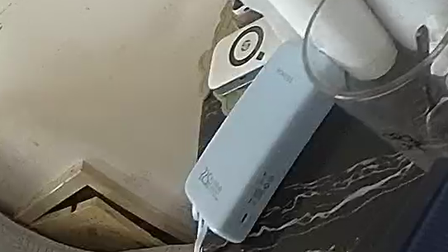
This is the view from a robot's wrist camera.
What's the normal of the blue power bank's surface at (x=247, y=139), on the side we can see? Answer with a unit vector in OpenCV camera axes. x=-0.66, y=-0.46, z=-0.59
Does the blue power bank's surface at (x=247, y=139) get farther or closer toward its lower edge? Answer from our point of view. Closer
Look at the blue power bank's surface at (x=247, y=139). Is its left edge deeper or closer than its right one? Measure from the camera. Deeper
